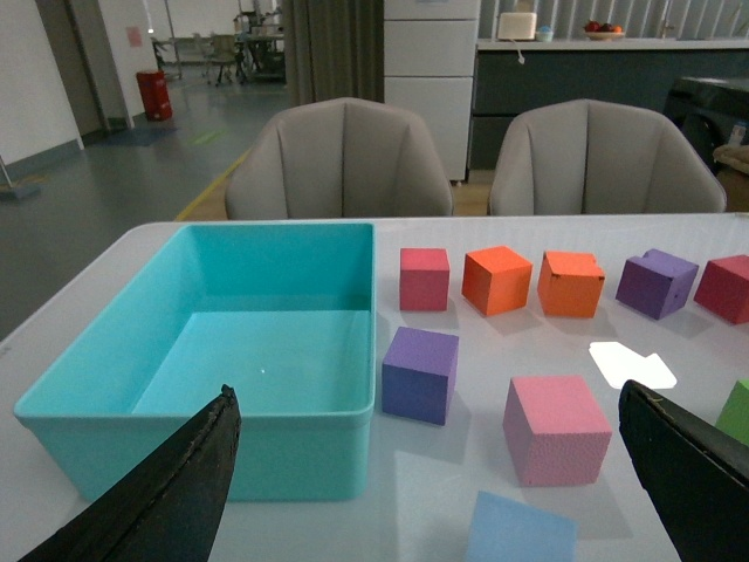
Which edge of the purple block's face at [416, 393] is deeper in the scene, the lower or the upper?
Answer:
lower
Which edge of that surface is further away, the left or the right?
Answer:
left
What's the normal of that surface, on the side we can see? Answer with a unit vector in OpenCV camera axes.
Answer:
(-0.29, 0.50, -0.82)
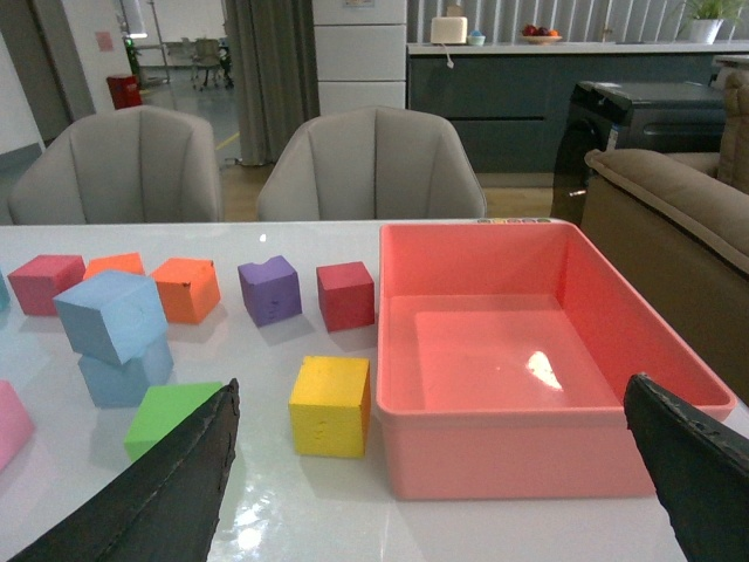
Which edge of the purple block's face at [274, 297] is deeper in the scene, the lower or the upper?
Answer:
lower
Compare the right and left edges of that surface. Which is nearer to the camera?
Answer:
left
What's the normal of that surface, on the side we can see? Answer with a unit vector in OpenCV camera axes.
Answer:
(0.49, 0.45, -0.75)
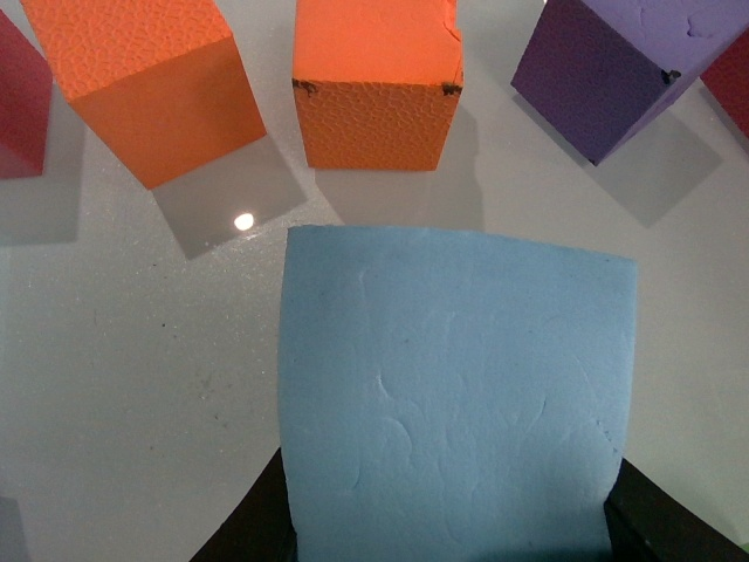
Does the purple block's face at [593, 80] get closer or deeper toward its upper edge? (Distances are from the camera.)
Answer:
closer
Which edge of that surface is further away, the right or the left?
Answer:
left
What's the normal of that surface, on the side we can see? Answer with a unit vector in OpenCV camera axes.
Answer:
(-0.77, 0.61, -0.18)
